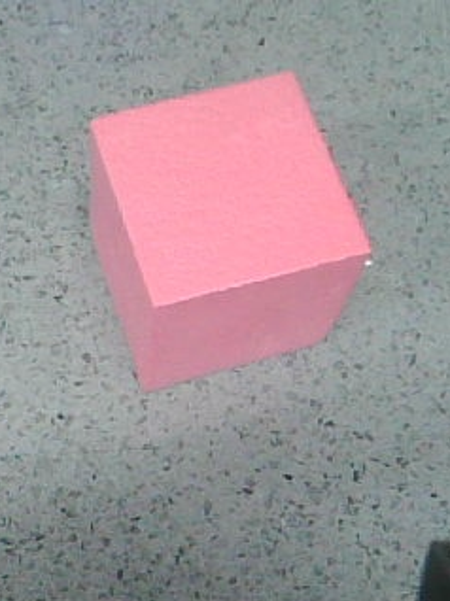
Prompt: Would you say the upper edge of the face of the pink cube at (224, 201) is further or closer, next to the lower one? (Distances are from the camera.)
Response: Further

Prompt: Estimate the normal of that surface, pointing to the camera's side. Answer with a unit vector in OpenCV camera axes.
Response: [0.12, -0.45, -0.89]

